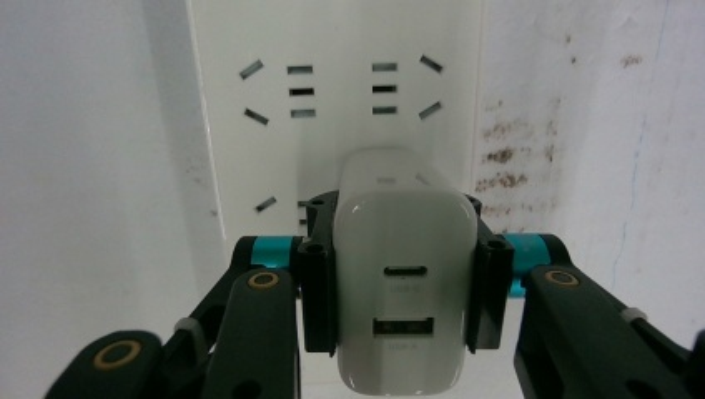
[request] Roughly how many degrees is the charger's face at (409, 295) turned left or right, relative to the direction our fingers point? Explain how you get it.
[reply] Normal (right, down, forward): [0.03, 0.26, -0.96]
Fingers: [-0.01, -0.31, 0.95]
Result: 1 deg right
